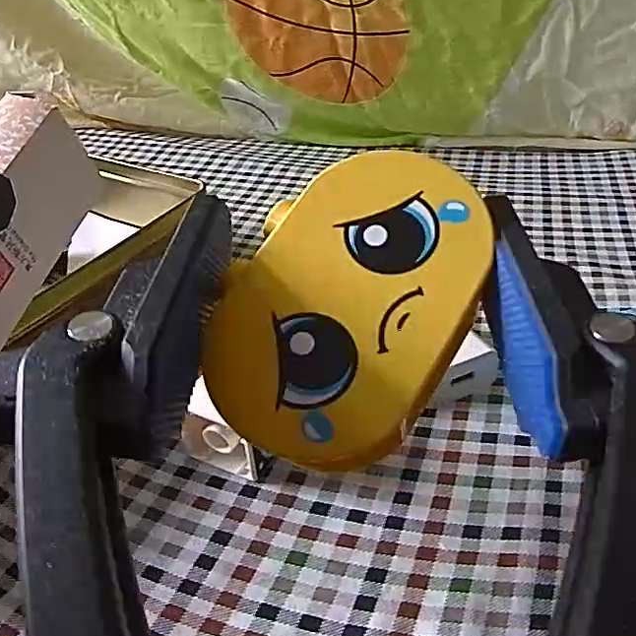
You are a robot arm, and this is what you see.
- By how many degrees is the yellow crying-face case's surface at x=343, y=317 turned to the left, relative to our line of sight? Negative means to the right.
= 5
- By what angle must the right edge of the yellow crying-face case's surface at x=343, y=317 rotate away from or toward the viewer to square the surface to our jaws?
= turn it away from the viewer by 4 degrees
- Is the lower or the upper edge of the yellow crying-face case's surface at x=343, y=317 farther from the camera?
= the upper edge
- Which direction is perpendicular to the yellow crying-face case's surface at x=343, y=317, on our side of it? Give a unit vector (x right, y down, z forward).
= (-0.12, -0.28, -0.95)
